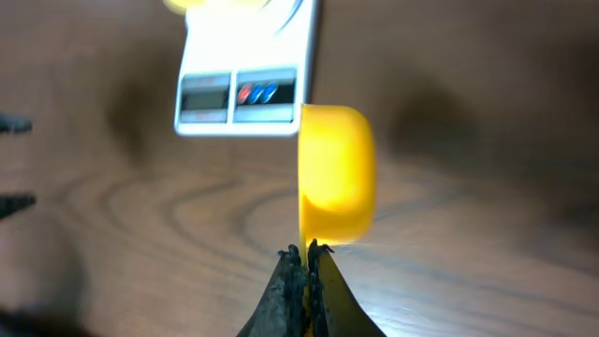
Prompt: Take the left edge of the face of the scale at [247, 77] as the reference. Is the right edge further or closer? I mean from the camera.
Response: closer

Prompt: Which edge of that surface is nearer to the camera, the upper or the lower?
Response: lower

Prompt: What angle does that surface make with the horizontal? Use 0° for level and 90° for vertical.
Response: 7 degrees

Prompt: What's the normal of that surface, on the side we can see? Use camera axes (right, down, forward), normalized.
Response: [-0.40, -0.07, -0.91]

